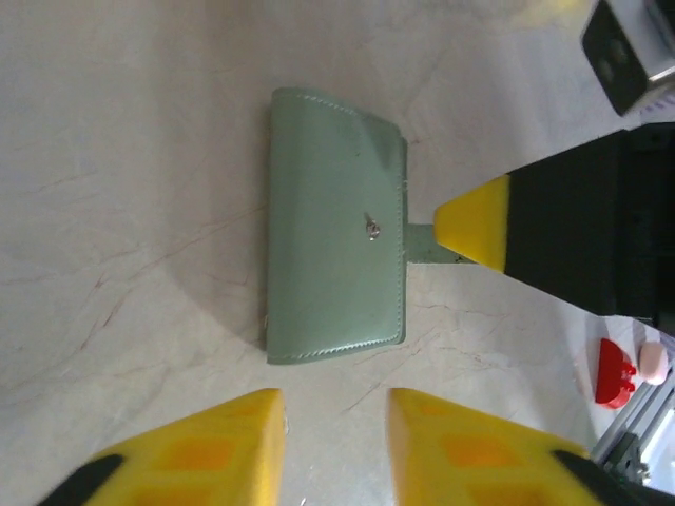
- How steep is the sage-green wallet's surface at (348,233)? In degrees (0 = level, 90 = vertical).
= 3°.
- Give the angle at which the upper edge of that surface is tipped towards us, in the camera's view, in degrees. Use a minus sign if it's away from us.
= -3
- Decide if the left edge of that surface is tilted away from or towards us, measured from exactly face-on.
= Towards.
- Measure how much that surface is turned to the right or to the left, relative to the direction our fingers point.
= Right by 41°.
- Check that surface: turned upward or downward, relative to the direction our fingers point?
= Up.
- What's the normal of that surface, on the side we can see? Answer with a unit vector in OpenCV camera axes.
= (0.63, 0.00, -0.77)
